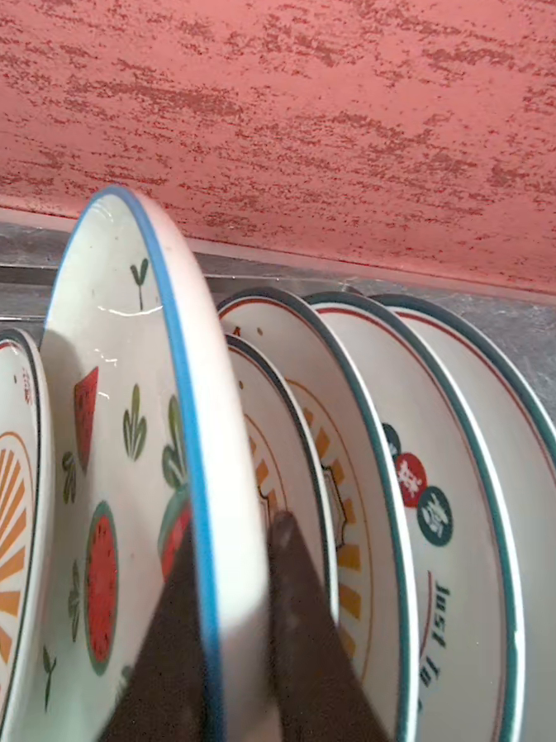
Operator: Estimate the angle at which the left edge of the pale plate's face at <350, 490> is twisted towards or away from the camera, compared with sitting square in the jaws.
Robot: 65 degrees away
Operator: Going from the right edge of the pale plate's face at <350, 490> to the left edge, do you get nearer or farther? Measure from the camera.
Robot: farther
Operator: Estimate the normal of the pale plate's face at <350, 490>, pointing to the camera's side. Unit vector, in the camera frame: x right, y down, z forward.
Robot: x=-0.86, y=-0.07, z=-0.50
